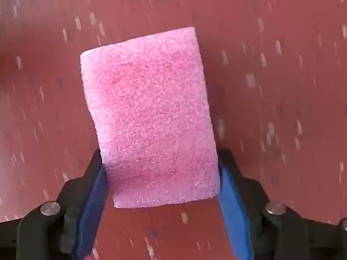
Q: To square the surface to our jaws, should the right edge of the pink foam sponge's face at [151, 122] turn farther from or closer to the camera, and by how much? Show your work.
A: Normal (right, down, forward): (0.01, 0.23, -0.97)
Line between the fingertips: (1.00, 0.00, 0.04)
Result: Turn it farther from the camera by 2°
